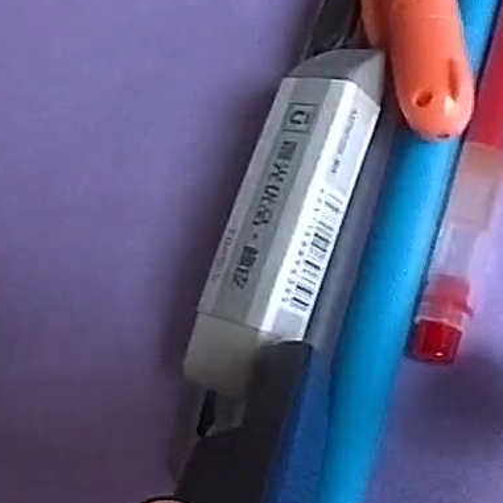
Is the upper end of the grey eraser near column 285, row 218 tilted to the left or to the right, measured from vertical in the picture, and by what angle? right by 22°
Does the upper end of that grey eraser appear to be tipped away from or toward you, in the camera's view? away
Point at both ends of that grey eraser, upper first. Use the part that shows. column 357, row 41 and column 216, row 396
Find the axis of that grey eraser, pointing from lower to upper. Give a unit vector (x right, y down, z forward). x=0.37, y=-0.92, z=0.09
